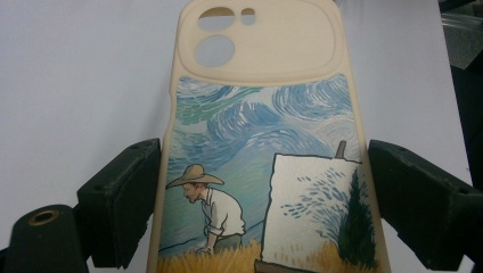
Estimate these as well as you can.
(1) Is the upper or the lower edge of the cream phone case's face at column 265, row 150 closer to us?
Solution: The lower edge
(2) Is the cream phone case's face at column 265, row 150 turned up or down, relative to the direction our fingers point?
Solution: Up
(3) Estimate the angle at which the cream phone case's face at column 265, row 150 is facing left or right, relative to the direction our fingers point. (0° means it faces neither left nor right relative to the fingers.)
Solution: Left by 1 degree
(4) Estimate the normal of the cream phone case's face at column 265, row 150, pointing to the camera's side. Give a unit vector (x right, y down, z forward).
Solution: (-0.01, -0.39, -0.92)
